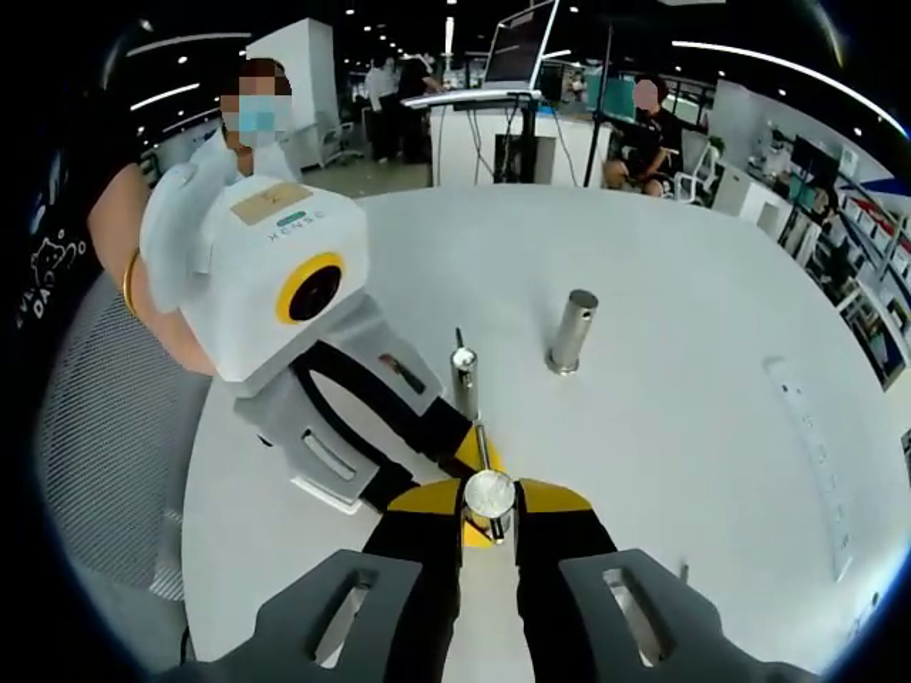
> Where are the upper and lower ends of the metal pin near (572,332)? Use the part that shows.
(586,291) and (557,373)
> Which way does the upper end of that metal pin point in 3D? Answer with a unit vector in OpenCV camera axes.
x=-0.03, y=-0.68, z=-0.73
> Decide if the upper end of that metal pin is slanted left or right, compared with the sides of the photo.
right
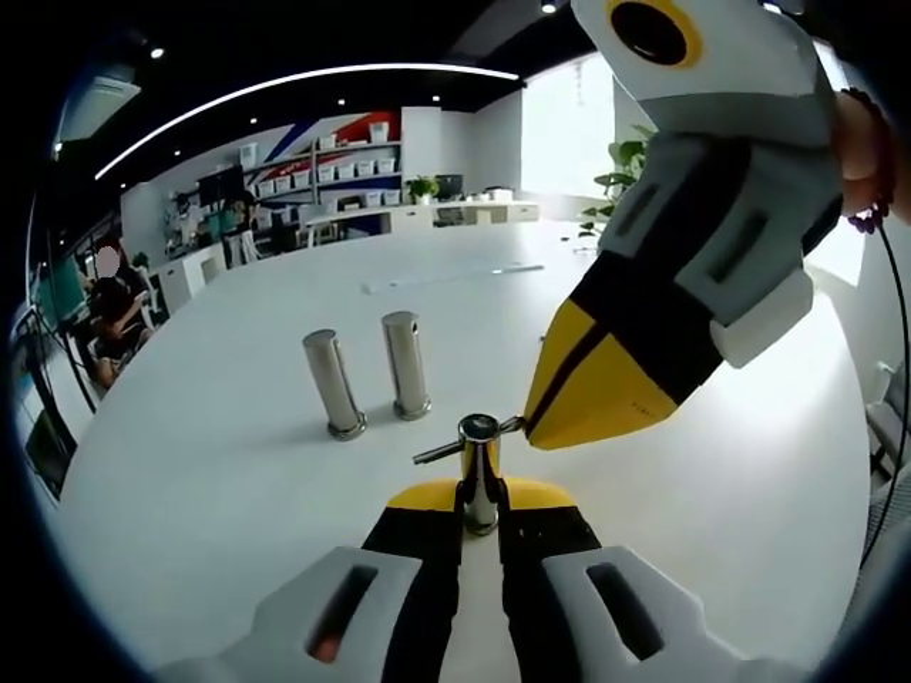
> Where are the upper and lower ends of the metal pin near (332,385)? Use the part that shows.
(318,331) and (350,439)
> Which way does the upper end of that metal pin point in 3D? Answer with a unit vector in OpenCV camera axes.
x=-0.04, y=-0.89, z=-0.45
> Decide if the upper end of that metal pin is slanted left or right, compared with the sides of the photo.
left
